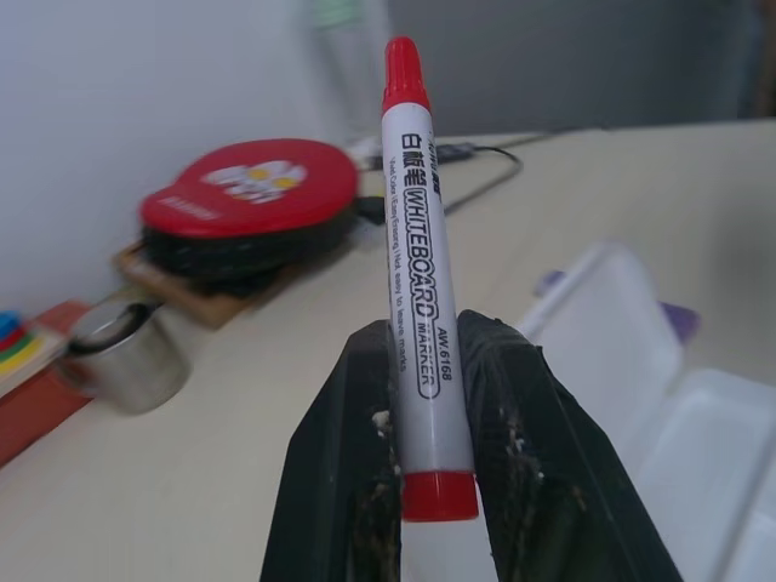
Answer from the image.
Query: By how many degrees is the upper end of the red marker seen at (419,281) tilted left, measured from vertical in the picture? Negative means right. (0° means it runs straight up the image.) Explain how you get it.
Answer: Ends: upper (399,37); lower (438,521)
Result: 5
